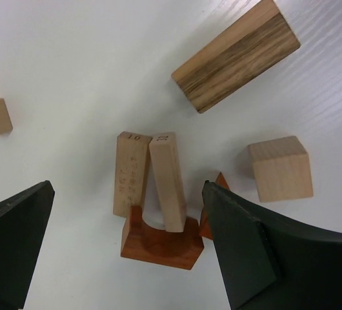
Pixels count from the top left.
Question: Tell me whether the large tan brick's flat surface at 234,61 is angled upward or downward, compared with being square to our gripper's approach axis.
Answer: up

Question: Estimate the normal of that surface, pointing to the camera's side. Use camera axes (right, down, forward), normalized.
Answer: x=-0.18, y=0.37, z=-0.91

